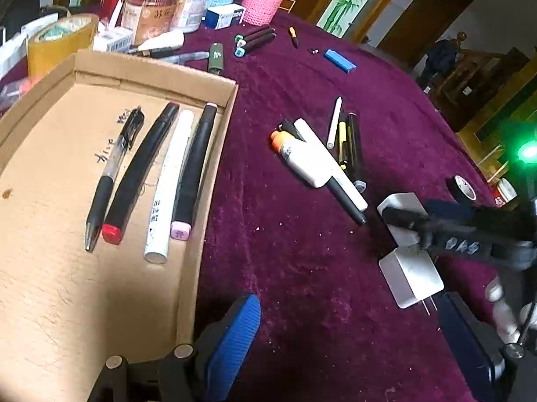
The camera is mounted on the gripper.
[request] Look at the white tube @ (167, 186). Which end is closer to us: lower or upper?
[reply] the lower end
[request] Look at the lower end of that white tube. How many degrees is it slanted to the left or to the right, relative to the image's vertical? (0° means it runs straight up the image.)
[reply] to the left by 13°
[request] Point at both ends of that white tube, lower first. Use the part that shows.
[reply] (154, 263) and (190, 110)
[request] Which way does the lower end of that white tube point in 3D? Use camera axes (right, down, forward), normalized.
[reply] (0.07, 0.76, -0.65)
